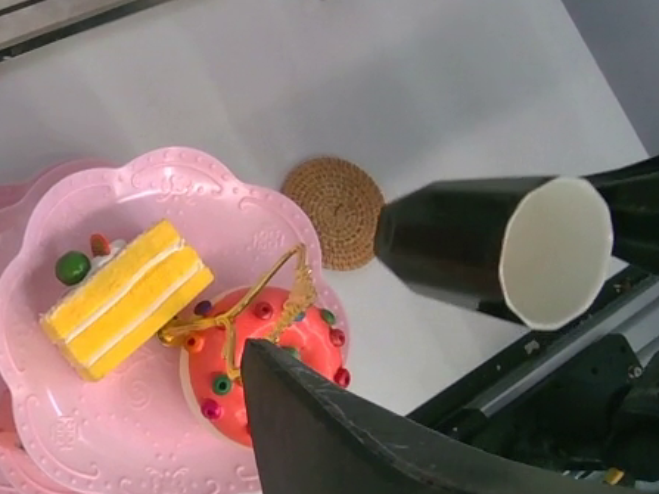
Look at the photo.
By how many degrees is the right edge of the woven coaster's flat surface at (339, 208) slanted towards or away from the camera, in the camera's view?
33° away from the camera
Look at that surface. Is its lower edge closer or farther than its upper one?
closer
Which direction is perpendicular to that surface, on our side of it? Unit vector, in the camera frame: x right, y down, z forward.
(0.52, -0.21, -0.83)
